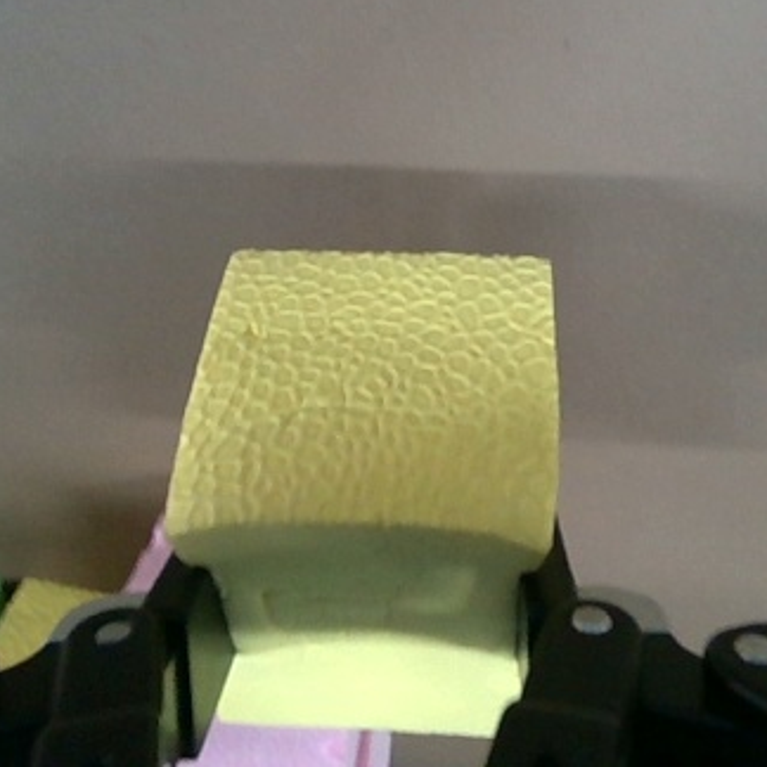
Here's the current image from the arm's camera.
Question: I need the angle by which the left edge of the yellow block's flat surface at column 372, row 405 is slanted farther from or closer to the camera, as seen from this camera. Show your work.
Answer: Normal (right, down, forward): [-0.05, -0.61, -0.79]
Result: Farther from the camera by 4 degrees

